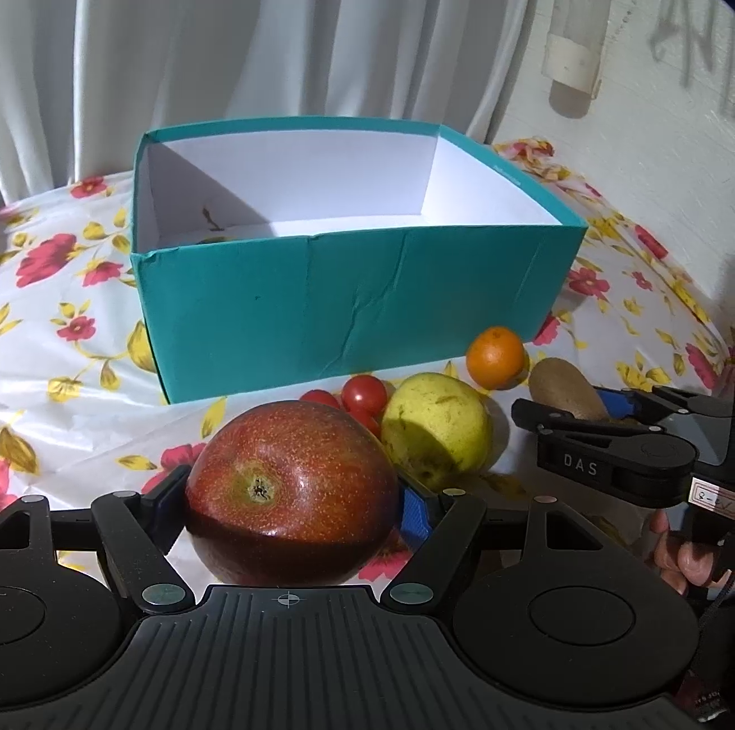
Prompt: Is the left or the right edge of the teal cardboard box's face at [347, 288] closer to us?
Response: Left.

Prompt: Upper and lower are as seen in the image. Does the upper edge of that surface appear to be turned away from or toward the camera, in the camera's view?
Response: Toward.

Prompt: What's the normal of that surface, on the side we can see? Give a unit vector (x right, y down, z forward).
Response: x=0.37, y=0.73, z=-0.57

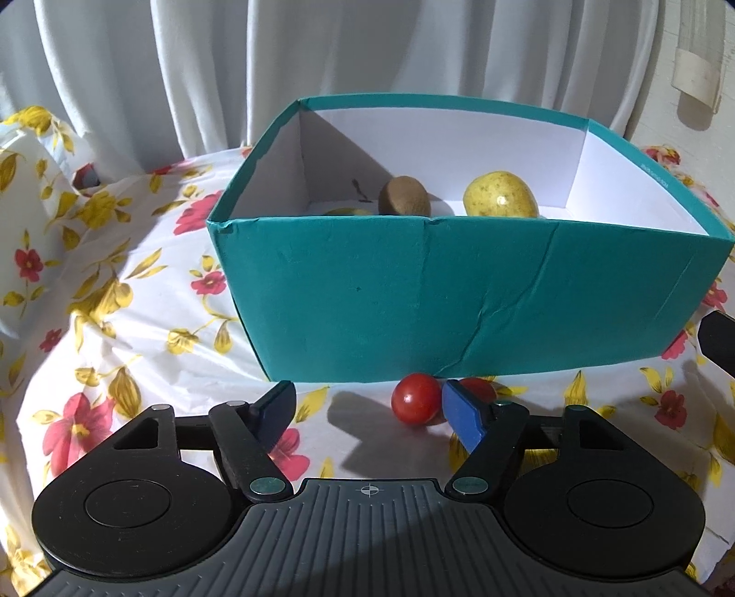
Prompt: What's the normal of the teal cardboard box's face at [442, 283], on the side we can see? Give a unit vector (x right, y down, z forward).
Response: x=0.01, y=0.72, z=-0.69

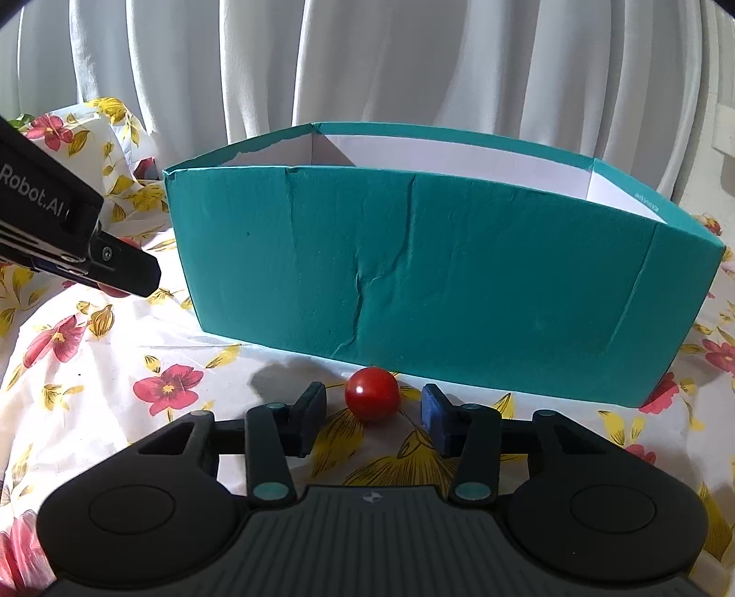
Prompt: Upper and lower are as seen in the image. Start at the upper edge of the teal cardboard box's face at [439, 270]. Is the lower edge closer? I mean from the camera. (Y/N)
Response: N

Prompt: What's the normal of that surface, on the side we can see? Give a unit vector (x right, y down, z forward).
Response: x=-0.23, y=0.55, z=-0.80

